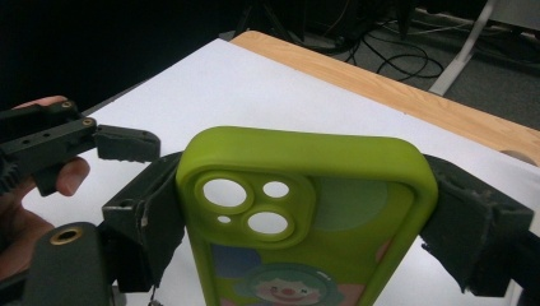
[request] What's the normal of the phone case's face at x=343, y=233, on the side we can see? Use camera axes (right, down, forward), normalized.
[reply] [-0.05, 0.58, -0.81]
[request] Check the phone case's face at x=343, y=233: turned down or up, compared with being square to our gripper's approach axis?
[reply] down
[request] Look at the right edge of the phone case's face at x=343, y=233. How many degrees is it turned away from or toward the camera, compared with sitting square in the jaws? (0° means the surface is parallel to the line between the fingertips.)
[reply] 3 deg toward the camera
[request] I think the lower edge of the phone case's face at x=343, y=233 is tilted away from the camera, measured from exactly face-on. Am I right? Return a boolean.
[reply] true
